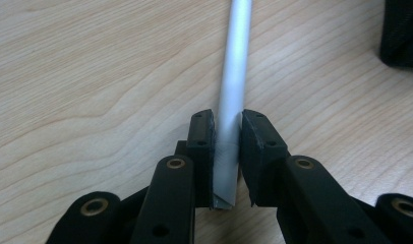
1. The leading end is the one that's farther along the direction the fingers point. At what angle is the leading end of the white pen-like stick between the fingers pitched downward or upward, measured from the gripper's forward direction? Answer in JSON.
{"direction": "up", "degrees": 56}
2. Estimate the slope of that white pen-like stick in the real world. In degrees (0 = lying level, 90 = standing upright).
4 degrees.
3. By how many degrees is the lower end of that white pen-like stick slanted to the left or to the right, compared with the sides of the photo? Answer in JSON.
{"direction": "left", "degrees": 6}
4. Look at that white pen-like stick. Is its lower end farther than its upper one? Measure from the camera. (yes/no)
No.
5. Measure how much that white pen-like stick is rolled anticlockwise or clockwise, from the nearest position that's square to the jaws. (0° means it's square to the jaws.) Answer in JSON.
{"direction": "clockwise", "degrees": 9}
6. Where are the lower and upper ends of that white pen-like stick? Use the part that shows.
column 220, row 208 and column 242, row 0
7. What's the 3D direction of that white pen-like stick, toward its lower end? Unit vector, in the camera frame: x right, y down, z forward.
(-0.13, 0.95, -0.29)
